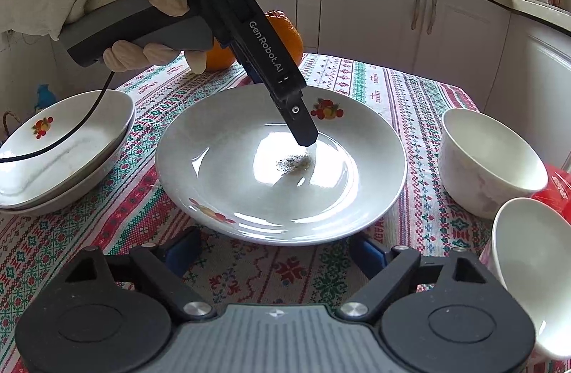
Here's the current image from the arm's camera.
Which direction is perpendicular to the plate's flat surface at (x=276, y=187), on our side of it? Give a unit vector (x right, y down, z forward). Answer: (0.05, -0.66, -0.75)
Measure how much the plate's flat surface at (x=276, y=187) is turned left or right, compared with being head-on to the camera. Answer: 2° right
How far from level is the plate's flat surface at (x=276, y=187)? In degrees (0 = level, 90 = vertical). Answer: 4°
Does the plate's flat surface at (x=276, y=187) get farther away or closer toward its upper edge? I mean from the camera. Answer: farther away
